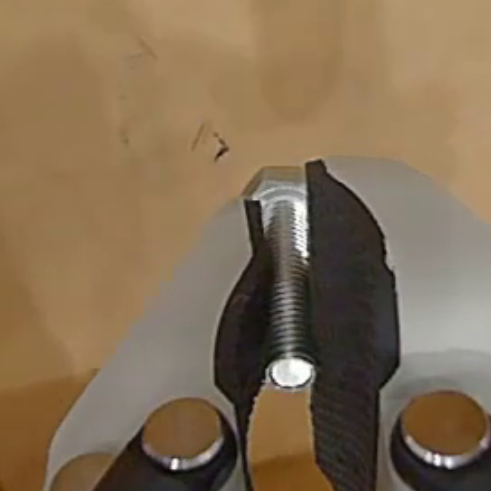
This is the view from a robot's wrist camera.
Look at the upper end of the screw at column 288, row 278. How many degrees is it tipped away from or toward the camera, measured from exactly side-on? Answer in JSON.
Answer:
{"direction": "away", "degrees": 4}
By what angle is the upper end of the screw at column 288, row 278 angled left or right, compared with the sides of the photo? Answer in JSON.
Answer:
{"direction": "left", "degrees": 4}
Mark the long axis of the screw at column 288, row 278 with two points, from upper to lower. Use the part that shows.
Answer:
column 280, row 167 and column 295, row 390
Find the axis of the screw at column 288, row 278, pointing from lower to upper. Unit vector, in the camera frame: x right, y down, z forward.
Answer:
(-0.06, -0.99, 0.11)
